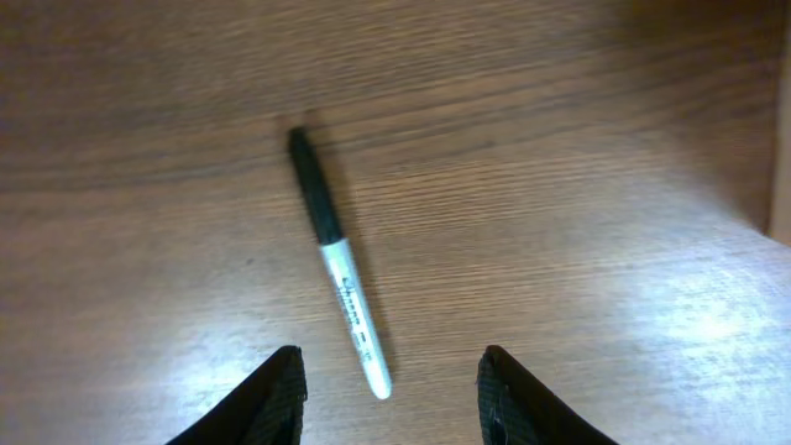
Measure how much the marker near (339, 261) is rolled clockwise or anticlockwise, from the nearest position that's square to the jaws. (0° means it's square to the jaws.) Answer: anticlockwise by 18 degrees
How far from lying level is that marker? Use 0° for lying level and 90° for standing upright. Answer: 2 degrees
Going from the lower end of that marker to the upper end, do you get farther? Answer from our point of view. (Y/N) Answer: N
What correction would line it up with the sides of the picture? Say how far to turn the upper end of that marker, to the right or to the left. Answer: turn it to the right by 19 degrees
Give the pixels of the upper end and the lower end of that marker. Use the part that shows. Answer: (294, 128) and (386, 398)
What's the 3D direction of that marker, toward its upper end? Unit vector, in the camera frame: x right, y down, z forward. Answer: x=-0.28, y=-0.94, z=-0.20
